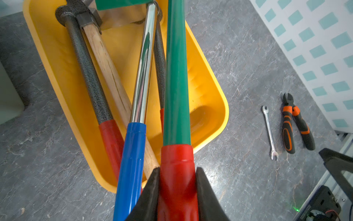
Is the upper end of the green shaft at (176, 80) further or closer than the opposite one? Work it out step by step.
Ends: upper (176, 0); lower (176, 145)
Axis, lower to upper (right, down, forward): x=0.00, y=-0.92, z=0.40
Result: Further.
